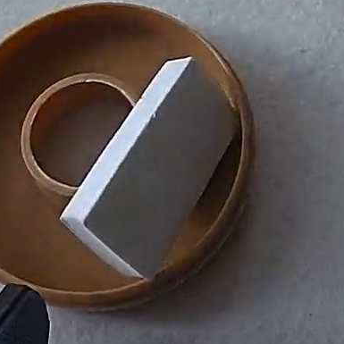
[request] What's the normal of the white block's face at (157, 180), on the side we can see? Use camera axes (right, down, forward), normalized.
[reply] (0.63, -0.01, -0.78)
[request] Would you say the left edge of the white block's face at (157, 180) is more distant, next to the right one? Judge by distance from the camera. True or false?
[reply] False.
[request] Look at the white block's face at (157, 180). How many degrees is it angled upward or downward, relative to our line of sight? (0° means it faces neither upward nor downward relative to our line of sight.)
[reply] 0°.
